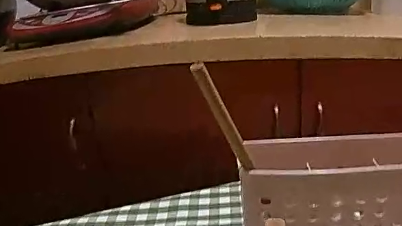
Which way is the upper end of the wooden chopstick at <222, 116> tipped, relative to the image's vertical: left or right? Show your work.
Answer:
Ends: upper <194, 62>; lower <250, 170>
Result: left
